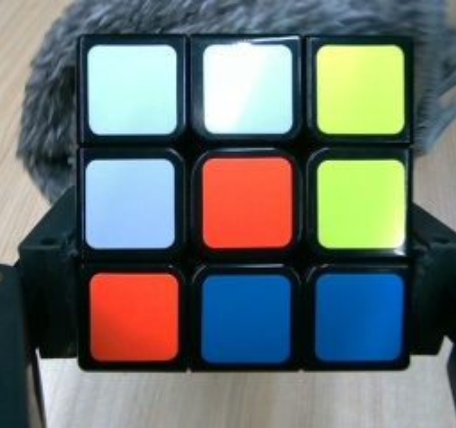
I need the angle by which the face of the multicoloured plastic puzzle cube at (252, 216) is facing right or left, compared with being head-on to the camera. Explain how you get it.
Normal (right, down, forward): [0.07, 0.06, -1.00]
Result: right by 7 degrees
